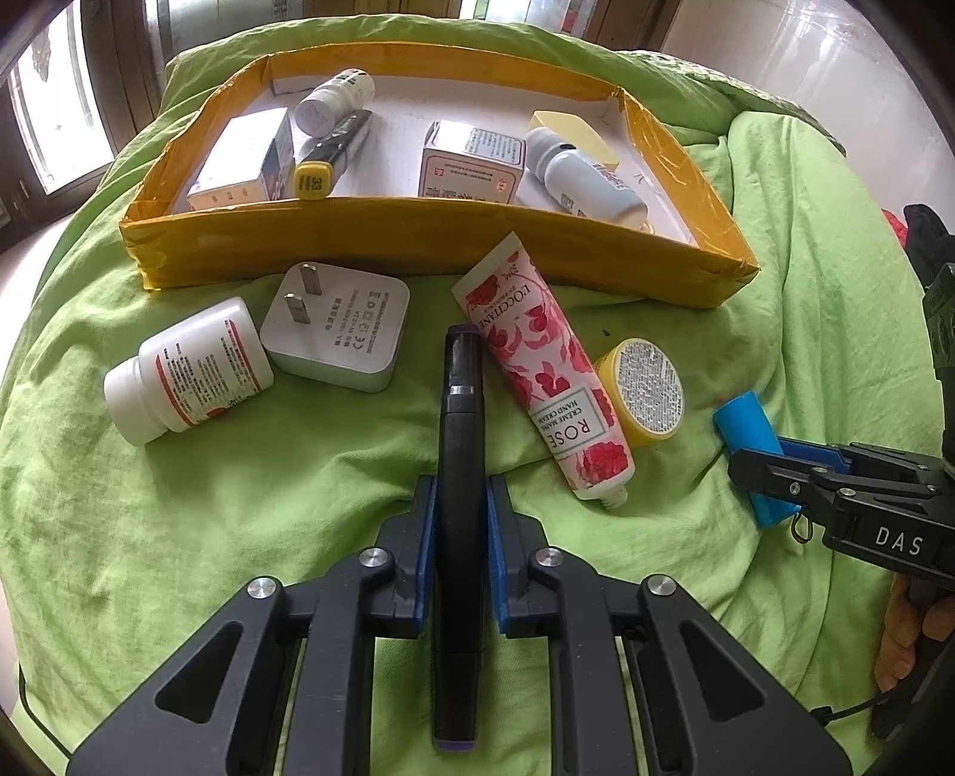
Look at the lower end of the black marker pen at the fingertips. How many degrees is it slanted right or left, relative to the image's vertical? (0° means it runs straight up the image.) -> 2 deg left
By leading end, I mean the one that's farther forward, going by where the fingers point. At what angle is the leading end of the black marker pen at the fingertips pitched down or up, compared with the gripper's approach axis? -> 52 deg up
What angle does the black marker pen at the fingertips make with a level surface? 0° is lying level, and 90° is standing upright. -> 5 deg
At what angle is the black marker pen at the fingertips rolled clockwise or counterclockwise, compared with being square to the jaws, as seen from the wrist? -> 2 deg clockwise
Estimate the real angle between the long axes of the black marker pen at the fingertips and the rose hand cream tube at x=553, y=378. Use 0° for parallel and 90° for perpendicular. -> 30 deg
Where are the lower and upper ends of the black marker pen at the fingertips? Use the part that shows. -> x=454, y=751 and x=466, y=324
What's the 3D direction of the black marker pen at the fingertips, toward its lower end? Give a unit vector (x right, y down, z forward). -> [-0.01, 0.92, -0.40]
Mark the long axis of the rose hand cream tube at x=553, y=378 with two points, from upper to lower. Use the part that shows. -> x=477, y=252 and x=619, y=508
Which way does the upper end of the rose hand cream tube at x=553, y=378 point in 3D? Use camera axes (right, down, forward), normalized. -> [-0.46, -0.87, 0.18]
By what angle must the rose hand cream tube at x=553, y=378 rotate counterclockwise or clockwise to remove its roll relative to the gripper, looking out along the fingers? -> Turn it 30 deg clockwise
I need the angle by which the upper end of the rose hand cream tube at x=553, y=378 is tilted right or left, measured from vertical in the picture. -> 29 deg left
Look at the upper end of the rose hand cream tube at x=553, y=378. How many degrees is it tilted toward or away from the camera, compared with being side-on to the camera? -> 7 deg away
